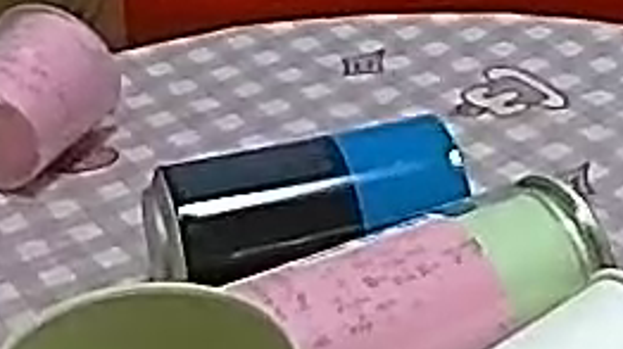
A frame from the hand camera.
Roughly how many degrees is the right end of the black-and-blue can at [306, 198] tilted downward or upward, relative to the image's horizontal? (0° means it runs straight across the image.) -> up by 15°
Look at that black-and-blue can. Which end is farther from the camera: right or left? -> right
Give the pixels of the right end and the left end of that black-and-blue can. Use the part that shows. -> [466, 152] and [145, 240]
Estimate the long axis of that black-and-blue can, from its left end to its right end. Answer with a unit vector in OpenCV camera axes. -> x=0.94, y=-0.26, z=0.22
